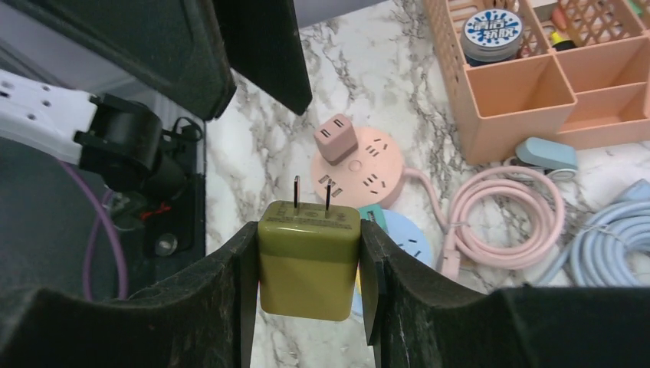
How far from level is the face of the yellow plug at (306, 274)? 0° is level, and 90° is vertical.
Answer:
48 degrees
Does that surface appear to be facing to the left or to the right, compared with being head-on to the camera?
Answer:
left
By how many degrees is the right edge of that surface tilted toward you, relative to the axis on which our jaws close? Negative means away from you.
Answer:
5
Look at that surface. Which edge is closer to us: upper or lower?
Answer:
upper
